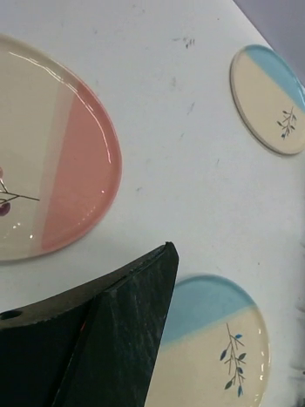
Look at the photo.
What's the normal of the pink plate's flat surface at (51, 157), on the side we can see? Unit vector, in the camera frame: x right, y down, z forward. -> (0.47, -0.22, -0.86)
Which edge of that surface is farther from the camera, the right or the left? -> The right edge
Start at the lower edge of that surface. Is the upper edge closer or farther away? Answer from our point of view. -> Farther away
